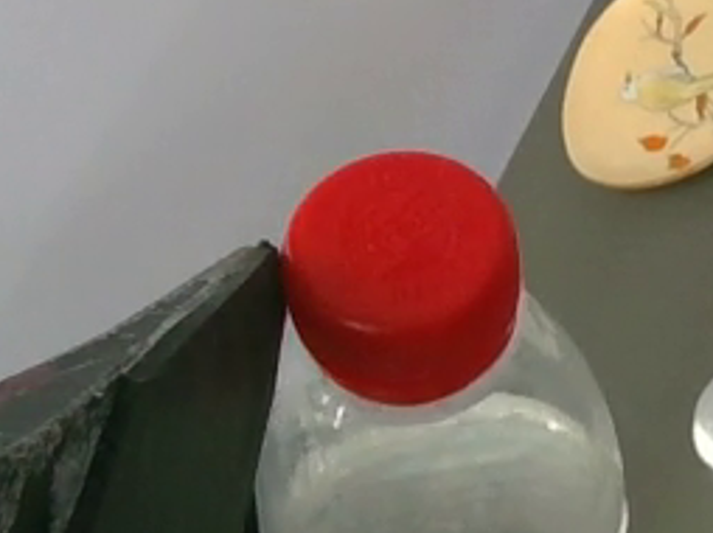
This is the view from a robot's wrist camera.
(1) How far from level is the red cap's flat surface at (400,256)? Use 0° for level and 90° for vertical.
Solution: 41 degrees
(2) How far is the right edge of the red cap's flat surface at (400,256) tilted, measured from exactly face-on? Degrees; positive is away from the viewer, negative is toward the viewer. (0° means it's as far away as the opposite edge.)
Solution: -7
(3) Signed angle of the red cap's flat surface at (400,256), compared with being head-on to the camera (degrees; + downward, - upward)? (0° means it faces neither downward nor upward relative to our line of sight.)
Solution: -31
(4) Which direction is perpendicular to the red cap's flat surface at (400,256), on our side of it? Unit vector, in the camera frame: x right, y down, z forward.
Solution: [-0.14, -0.51, -0.85]
